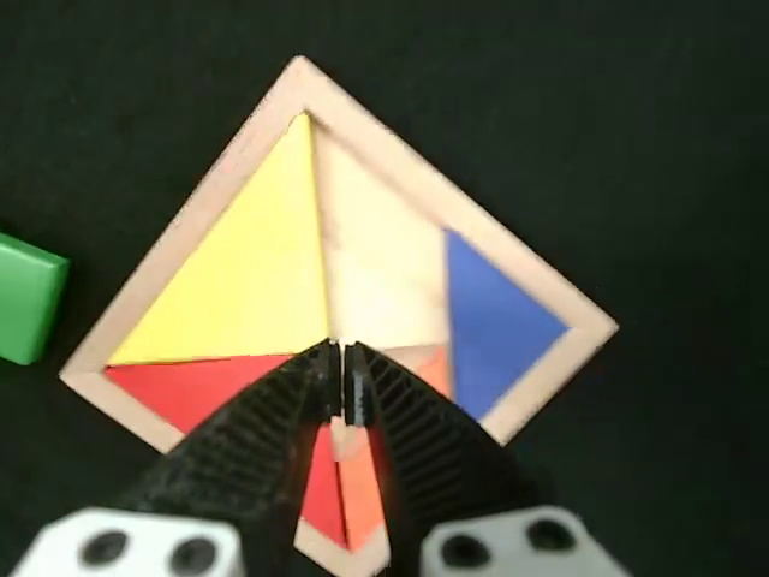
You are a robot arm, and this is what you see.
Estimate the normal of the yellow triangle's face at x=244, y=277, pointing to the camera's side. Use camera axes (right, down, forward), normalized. [-0.03, 0.19, -0.98]
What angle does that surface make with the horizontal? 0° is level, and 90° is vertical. 3 degrees
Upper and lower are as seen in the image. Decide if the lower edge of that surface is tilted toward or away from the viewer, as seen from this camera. away
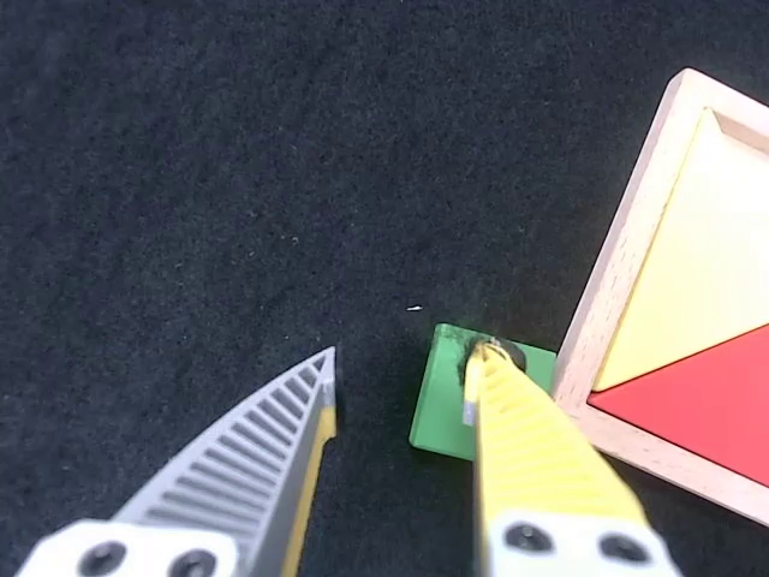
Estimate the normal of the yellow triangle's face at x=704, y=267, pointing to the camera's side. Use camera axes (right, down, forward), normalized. [0.08, -0.12, -0.99]
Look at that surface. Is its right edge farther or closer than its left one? farther
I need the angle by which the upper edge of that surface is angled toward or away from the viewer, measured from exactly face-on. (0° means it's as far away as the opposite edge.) away by 11 degrees
